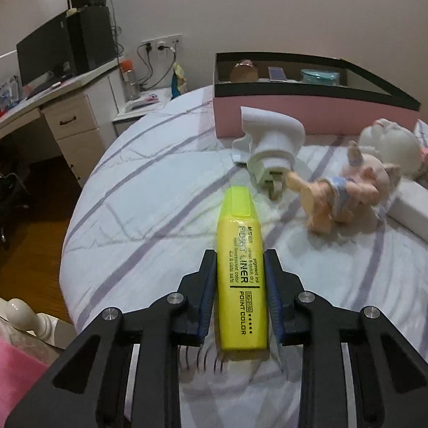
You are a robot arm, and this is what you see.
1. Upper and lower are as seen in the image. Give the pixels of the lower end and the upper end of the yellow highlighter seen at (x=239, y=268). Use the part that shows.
(x=242, y=350) and (x=236, y=186)
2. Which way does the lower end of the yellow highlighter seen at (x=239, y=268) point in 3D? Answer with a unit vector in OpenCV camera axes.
[-0.04, 0.81, -0.58]
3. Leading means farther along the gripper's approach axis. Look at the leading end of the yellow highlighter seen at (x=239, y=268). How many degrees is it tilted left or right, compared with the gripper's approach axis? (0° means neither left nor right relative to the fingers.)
Left by 2°.
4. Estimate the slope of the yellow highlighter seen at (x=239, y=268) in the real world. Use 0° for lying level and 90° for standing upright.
5°.
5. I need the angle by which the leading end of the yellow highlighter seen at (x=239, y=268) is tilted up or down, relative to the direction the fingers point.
Up by 36°.
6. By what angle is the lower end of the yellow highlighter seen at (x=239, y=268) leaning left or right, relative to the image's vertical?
Right by 2°.
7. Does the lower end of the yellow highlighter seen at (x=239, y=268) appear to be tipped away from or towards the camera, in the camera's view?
Towards.
